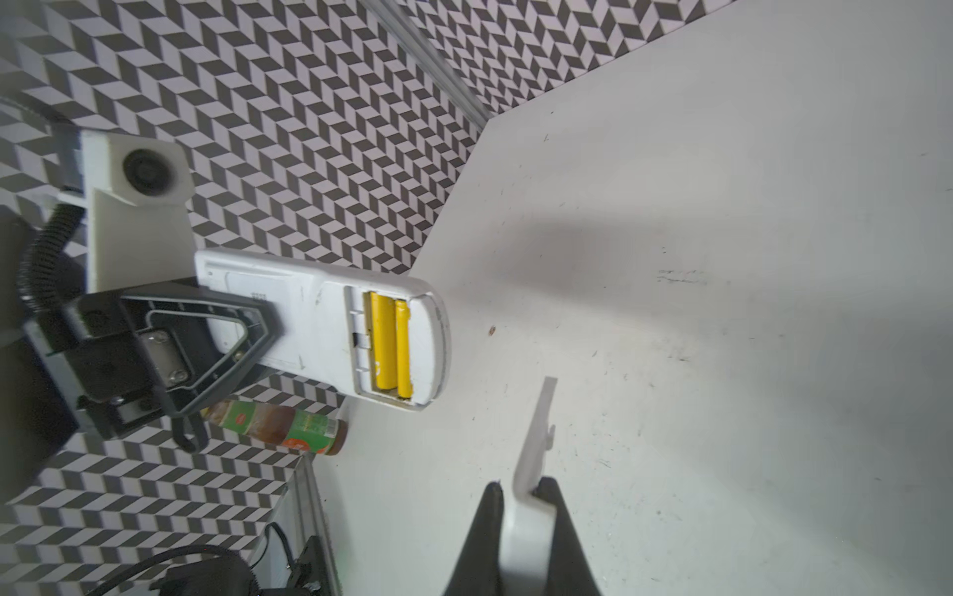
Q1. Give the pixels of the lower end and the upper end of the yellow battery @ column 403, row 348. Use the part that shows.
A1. column 404, row 399 and column 401, row 300

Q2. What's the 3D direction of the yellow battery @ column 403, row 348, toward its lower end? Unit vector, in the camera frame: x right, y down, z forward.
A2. (-0.04, 0.98, 0.22)

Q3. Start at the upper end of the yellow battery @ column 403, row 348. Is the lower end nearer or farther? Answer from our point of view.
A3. farther

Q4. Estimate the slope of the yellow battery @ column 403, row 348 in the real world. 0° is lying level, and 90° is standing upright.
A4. 32 deg

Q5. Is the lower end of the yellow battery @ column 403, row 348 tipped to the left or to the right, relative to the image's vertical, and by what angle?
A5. right by 1 deg

